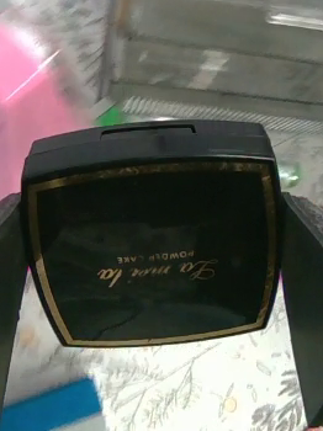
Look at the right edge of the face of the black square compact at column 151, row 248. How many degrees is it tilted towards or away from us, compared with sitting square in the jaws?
away by 3°
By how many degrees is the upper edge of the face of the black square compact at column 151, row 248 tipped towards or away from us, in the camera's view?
towards by 38°
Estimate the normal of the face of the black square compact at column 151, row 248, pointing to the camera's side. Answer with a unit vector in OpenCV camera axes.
[0.04, 0.57, -0.82]
